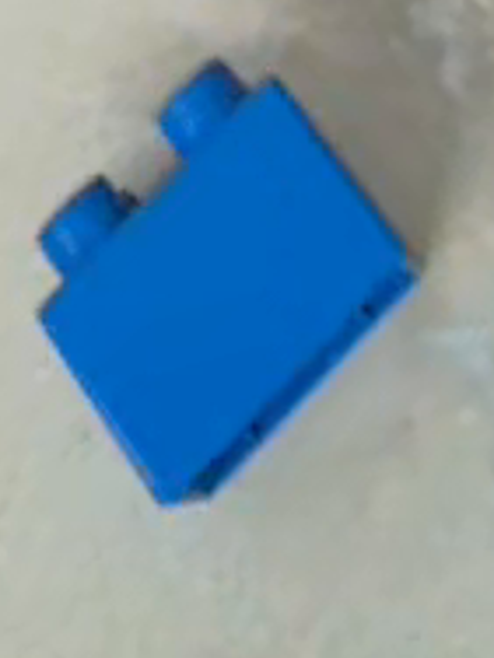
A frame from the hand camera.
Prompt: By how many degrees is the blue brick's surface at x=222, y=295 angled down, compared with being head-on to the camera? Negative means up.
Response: -3

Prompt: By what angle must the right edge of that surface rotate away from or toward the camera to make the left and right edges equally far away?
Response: Turn it away from the camera by 7 degrees.

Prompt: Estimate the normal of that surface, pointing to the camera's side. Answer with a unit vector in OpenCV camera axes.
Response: [-0.11, -0.04, -0.99]

